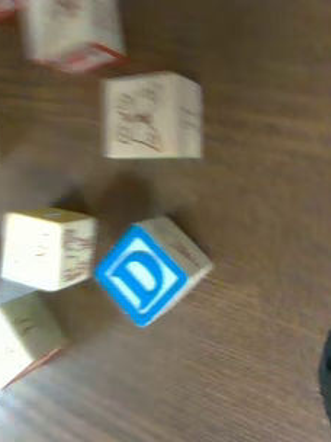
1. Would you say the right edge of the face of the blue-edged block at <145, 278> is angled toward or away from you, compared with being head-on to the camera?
Toward.
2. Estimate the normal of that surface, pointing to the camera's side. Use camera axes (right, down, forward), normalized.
x=-0.39, y=0.06, z=-0.92
